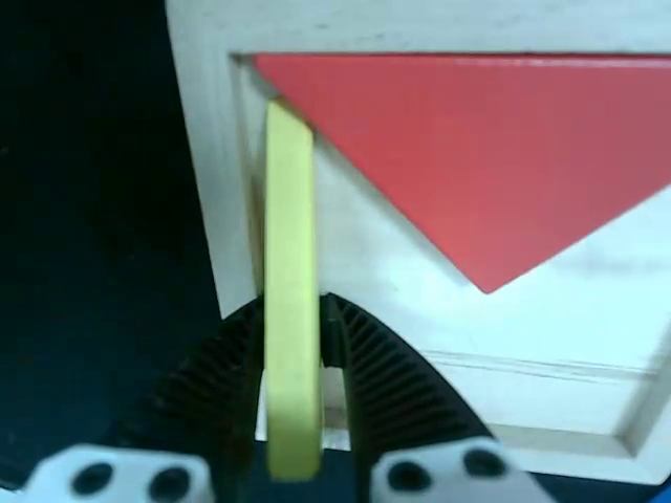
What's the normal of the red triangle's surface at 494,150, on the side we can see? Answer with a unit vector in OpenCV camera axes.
(-0.08, 0.52, -0.85)
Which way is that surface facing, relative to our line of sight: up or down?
down
